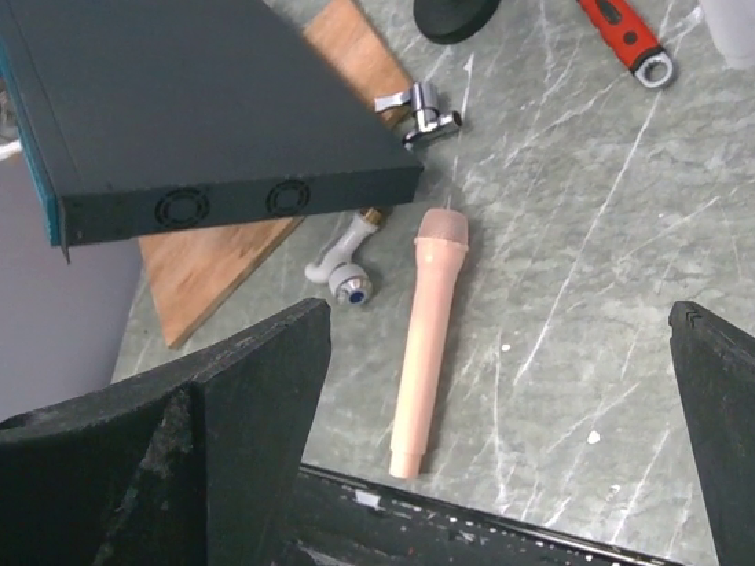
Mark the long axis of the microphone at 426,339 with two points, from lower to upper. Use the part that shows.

402,478 and 449,210

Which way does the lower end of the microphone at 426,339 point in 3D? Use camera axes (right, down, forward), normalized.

[-0.17, 0.99, 0.01]

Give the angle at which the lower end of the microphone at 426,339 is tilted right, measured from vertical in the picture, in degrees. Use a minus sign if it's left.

-10

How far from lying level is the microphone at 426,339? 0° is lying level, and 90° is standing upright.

5 deg

